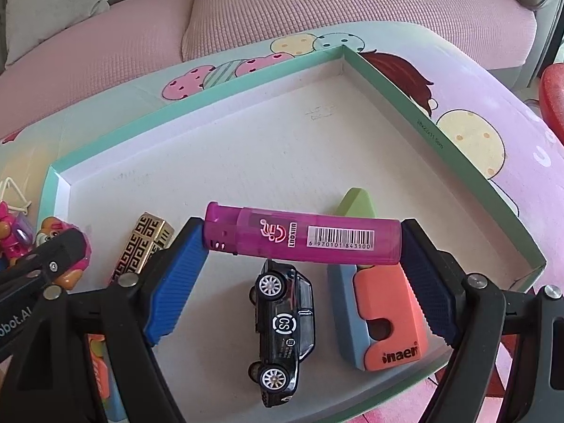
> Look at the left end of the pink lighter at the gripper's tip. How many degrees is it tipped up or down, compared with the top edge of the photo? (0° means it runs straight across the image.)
6° up
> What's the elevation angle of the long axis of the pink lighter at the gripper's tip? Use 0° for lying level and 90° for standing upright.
8°
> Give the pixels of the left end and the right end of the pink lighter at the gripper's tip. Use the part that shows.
203,224 and 401,244
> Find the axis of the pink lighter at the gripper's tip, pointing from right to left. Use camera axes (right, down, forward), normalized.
(-0.99, -0.11, 0.08)
